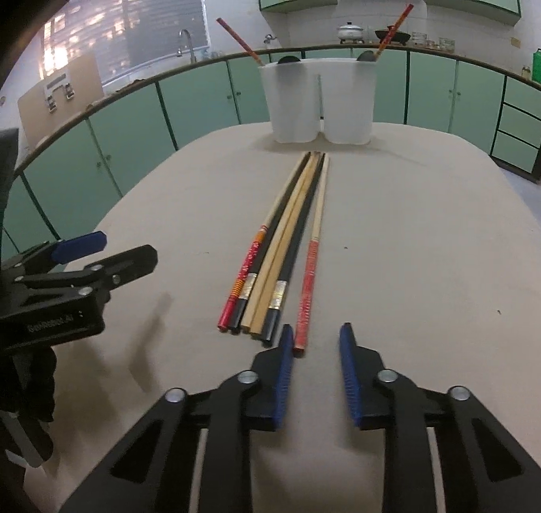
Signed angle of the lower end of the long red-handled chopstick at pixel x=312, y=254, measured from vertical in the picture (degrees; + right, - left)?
-8
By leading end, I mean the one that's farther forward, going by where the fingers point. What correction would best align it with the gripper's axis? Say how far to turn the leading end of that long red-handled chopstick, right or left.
turn it 6 deg left
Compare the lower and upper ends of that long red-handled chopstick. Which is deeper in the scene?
the upper end
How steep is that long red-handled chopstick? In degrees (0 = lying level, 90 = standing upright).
1 deg
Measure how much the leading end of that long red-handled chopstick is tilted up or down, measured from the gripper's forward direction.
34 deg up
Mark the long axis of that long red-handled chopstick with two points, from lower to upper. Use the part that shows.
x=298, y=355 and x=327, y=153
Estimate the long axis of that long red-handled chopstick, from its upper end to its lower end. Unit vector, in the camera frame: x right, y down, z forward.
(-0.22, 0.72, -0.66)
